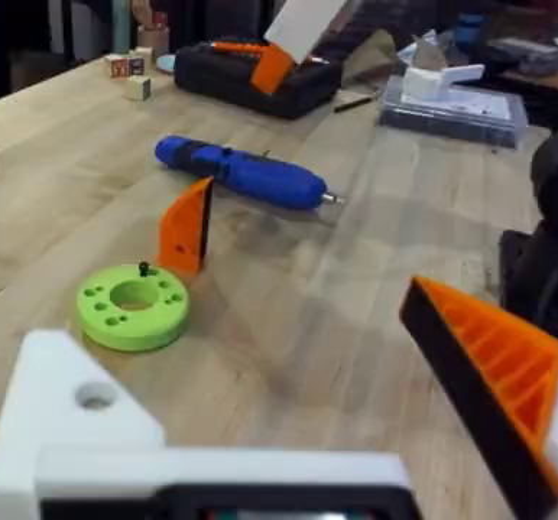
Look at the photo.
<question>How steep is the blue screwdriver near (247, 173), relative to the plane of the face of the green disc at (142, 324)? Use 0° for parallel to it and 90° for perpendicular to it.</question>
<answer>1°</answer>
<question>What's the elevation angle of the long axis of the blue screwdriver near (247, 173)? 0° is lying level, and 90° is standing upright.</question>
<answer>0°</answer>
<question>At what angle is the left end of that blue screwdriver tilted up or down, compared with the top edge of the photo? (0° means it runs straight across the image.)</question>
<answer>18° up</answer>
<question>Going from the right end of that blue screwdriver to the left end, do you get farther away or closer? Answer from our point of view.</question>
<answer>Farther away</answer>
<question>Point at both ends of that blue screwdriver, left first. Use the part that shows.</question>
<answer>(157, 143) and (341, 205)</answer>
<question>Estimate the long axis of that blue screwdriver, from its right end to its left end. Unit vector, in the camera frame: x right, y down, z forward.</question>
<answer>x=-0.89, y=-0.37, z=0.28</answer>
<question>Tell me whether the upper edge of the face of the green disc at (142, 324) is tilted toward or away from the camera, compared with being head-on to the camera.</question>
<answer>Away from the camera</answer>
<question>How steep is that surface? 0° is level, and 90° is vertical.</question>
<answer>1°</answer>
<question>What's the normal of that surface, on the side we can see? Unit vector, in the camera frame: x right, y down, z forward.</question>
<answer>x=0.17, y=-0.80, z=-0.58</answer>
